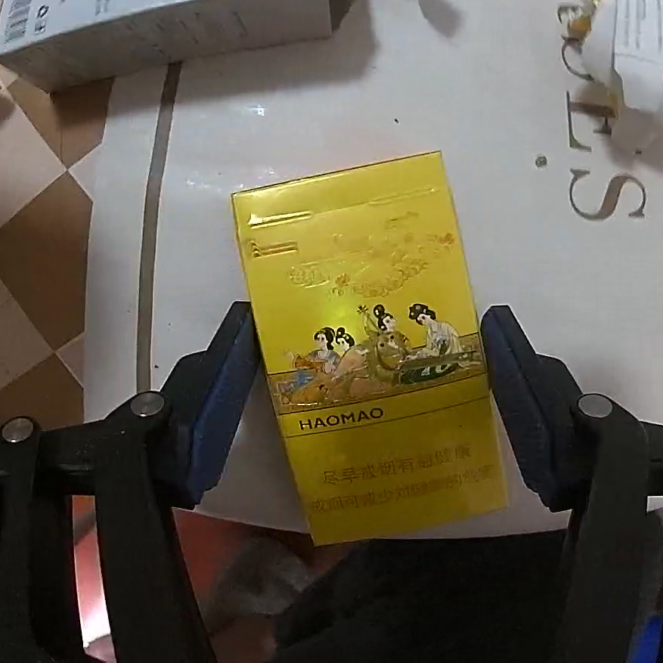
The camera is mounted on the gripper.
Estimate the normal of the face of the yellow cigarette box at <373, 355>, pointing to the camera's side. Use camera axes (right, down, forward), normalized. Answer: [-0.05, 0.12, -0.99]
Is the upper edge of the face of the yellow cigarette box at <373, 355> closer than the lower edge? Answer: Yes.
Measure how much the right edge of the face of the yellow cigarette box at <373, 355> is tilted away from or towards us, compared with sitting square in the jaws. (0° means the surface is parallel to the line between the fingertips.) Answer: Away by 2 deg.
